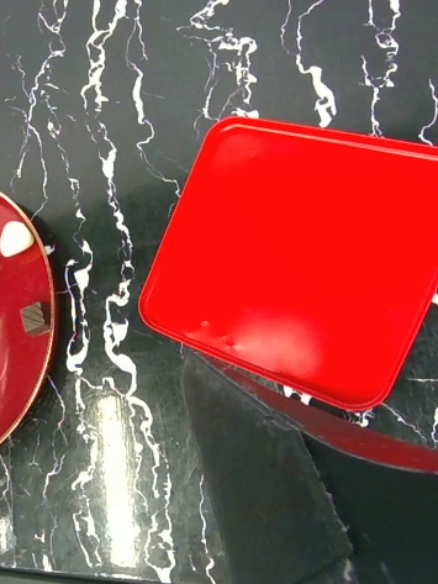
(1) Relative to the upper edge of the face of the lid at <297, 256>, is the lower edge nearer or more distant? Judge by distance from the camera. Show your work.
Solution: Normal (right, down, forward): x=-0.17, y=-0.17, z=-0.97
Result: Nearer.
